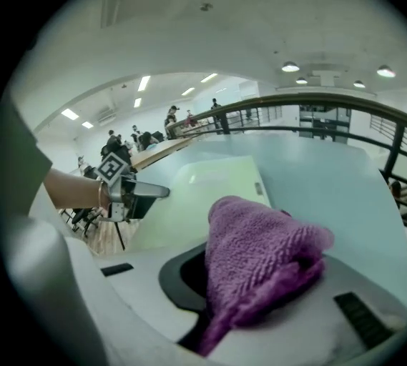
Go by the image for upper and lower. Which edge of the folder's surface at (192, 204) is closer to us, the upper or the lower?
Lower
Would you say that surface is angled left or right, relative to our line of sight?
Left
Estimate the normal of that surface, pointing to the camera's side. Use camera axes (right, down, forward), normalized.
(-0.34, -0.78, -0.53)
